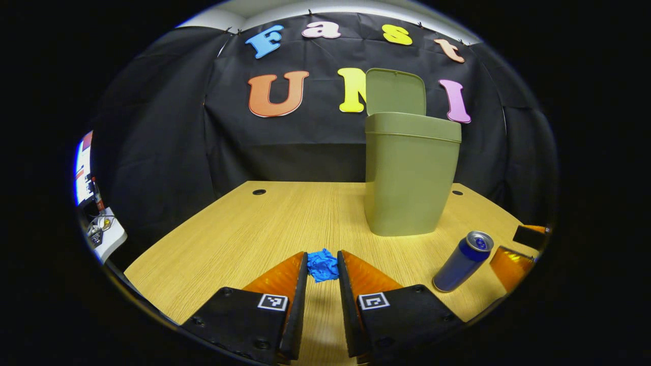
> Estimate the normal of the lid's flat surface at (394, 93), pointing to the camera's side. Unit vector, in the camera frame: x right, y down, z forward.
[-0.20, 0.48, -0.85]
